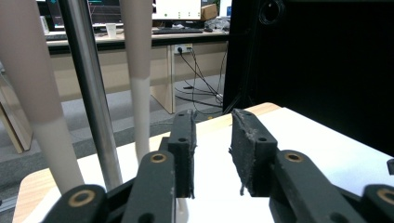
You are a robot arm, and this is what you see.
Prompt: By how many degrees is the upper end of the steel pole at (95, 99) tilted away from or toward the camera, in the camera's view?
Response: toward the camera by 26 deg

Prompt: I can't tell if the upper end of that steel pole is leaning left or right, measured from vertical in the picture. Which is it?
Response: left

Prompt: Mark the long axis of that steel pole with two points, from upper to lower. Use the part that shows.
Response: (73, 0) and (115, 188)

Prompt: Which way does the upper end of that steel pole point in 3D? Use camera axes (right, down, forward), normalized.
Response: [0.03, -0.89, -0.46]

